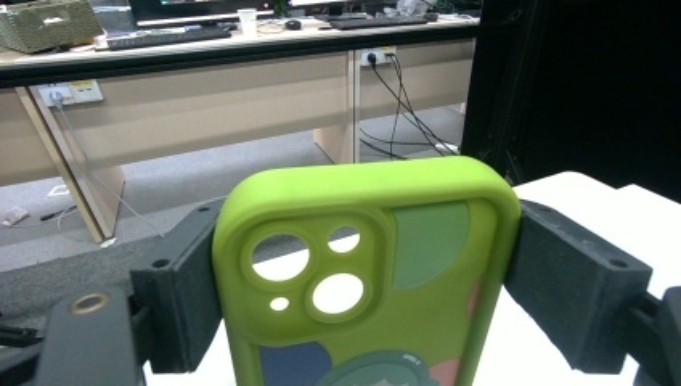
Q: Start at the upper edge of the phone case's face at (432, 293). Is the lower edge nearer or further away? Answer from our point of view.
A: further away
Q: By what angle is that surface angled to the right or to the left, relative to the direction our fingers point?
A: to the right by 11°
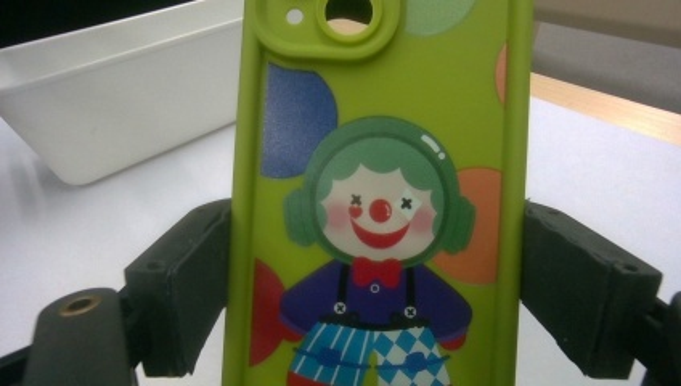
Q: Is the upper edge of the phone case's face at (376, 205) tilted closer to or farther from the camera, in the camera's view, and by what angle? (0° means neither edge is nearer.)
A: closer to the camera by 3°
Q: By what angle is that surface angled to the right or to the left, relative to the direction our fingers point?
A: to the left by 2°
